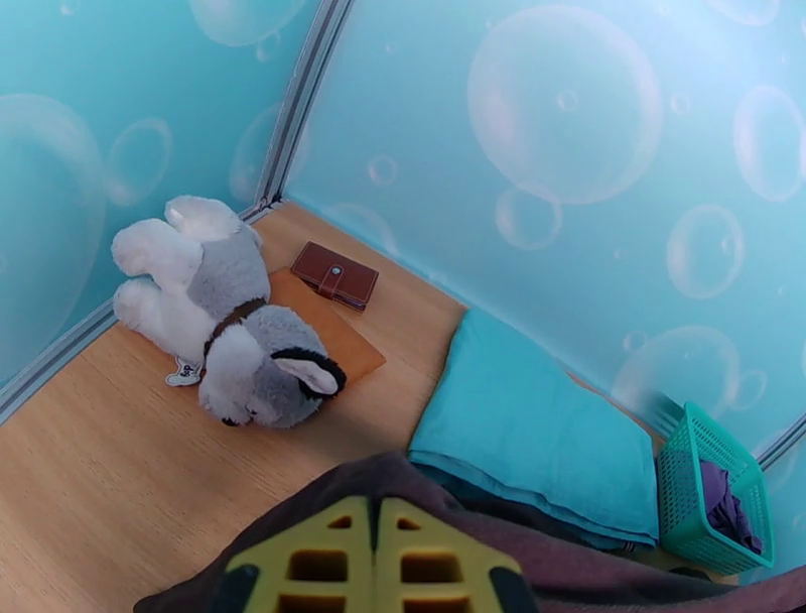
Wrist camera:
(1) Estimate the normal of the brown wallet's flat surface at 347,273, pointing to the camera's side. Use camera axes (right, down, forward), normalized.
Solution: x=0.37, y=-0.65, z=-0.67
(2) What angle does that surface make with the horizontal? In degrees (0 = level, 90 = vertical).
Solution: 4°
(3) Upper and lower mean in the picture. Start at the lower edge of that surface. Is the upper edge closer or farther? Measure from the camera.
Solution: Farther
